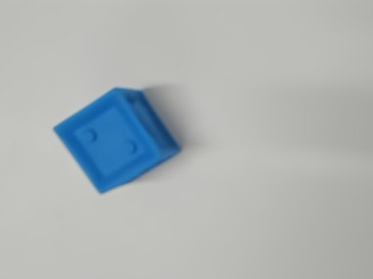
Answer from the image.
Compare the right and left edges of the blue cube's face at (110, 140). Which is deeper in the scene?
Left
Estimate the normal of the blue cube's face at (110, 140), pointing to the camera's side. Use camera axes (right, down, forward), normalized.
(-0.27, 0.04, -0.96)
